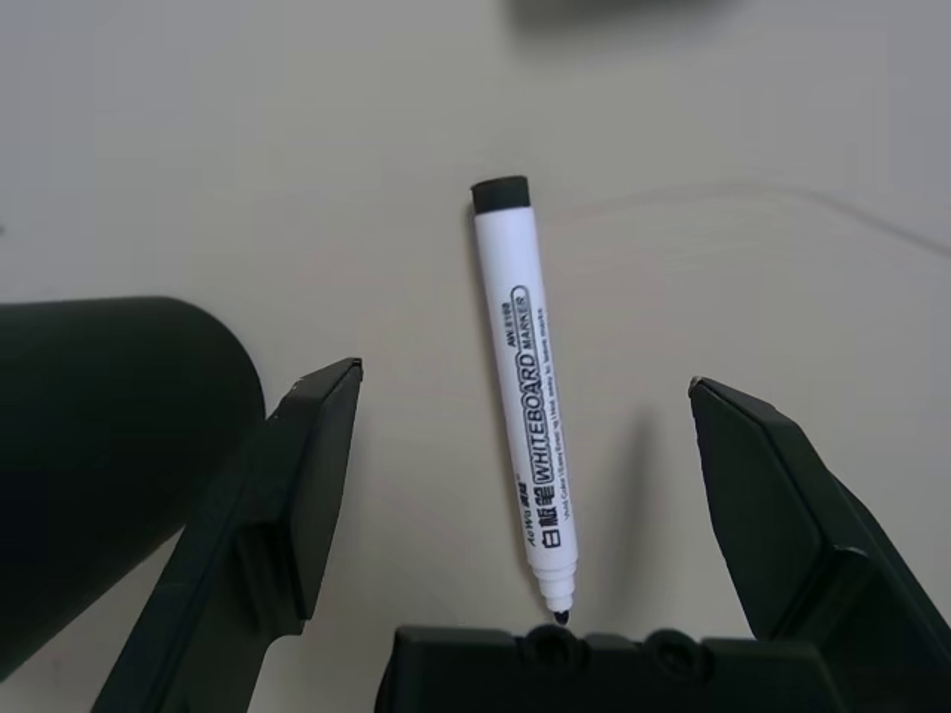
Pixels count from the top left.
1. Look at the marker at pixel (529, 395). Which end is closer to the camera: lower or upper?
the upper end
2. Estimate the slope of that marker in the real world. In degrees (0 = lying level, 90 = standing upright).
1°
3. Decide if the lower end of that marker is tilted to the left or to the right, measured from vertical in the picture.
to the right
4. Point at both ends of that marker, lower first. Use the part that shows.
(561, 624) and (498, 178)
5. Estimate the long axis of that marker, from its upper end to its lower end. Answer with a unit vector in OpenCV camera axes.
x=0.15, y=0.98, z=0.16
